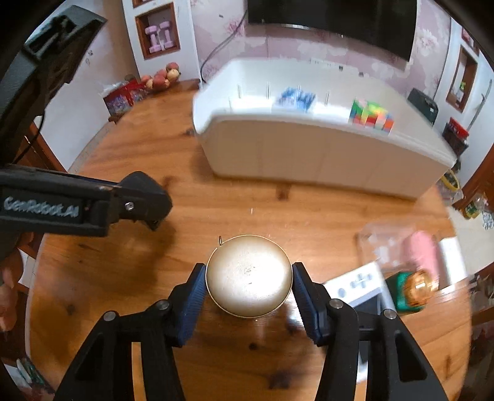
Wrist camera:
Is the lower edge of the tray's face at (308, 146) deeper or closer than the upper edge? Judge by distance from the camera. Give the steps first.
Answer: Normal (right, down, forward): (-0.11, 0.84, -0.53)
Result: deeper
